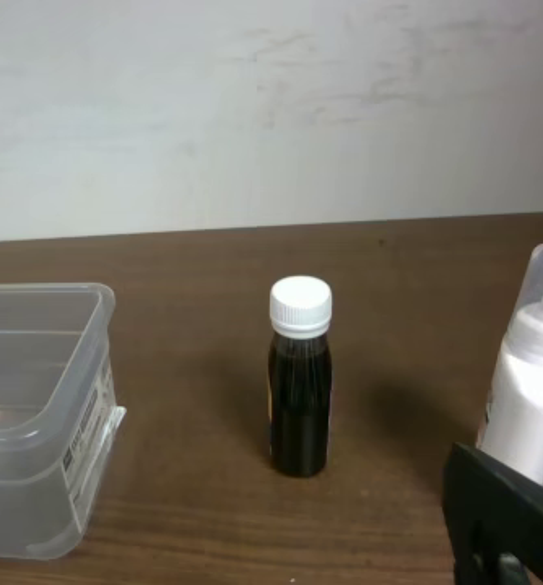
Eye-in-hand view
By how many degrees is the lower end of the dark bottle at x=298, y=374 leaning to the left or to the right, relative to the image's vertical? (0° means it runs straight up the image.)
1 degree to the left

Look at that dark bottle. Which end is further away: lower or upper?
the lower end

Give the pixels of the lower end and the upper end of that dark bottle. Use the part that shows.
x=297, y=476 and x=299, y=276

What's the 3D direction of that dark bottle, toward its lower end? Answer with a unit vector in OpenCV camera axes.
(0.01, 0.91, 0.42)

